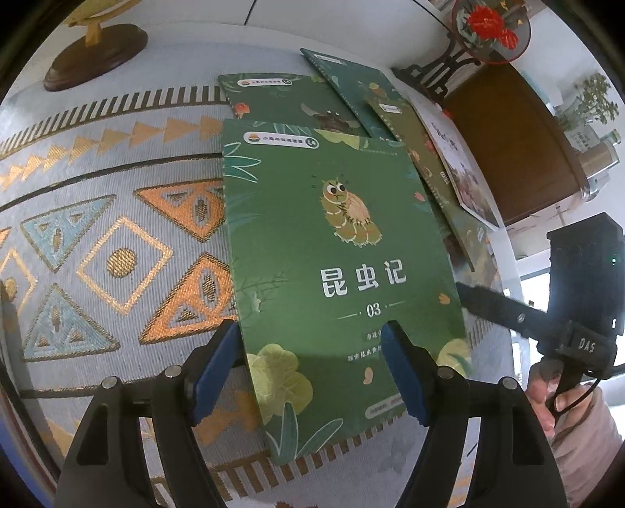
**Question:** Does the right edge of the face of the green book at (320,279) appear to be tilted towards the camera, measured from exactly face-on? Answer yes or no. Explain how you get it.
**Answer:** Normal (right, down, forward): x=0.35, y=-0.28, z=-0.90
Result: No

